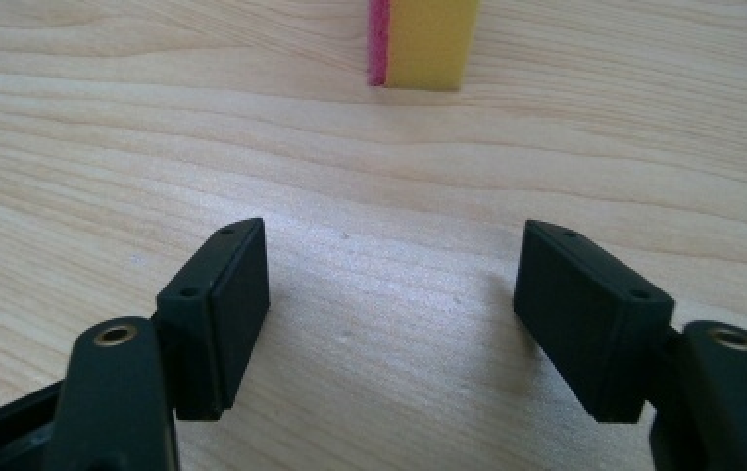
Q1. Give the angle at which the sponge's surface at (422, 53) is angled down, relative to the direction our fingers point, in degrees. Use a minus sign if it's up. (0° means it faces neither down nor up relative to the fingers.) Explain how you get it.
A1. Normal (right, down, forward): [-0.06, 0.88, -0.46]
Fingers: [-0.04, -0.31, 0.95]
Result: 45

